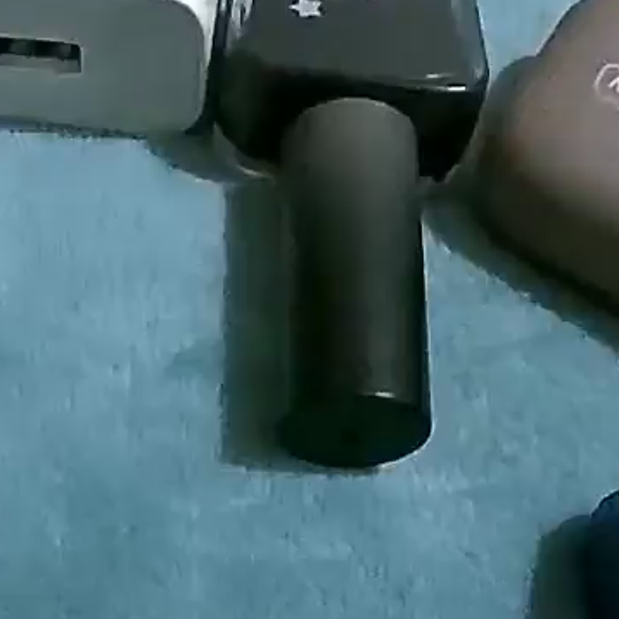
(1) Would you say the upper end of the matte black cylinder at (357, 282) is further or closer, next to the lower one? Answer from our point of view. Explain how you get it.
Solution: Ends: upper (346, 97); lower (363, 467)
Axis, lower to upper (right, down, forward): [-0.02, -0.87, 0.49]
Result: Further.
